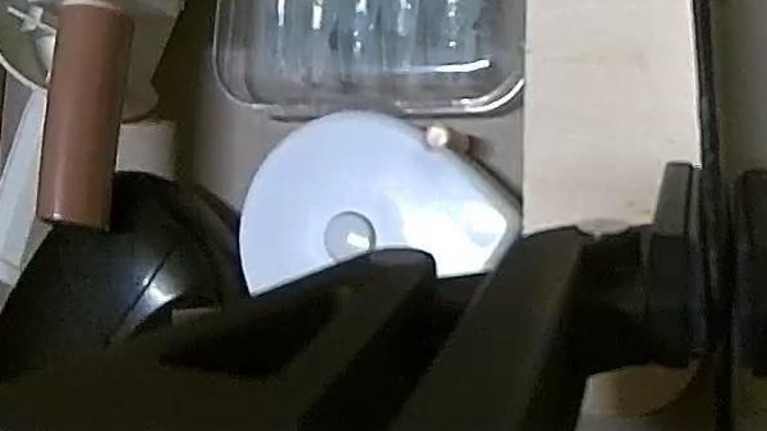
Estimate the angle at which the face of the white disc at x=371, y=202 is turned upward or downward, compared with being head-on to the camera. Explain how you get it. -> Normal (right, down, forward): [-0.37, -0.08, -0.93]
Result: Up by 6 degrees
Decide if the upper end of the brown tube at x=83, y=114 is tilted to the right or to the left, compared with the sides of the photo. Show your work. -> Ends: upper x=102, y=2; lower x=69, y=226
Result: Right
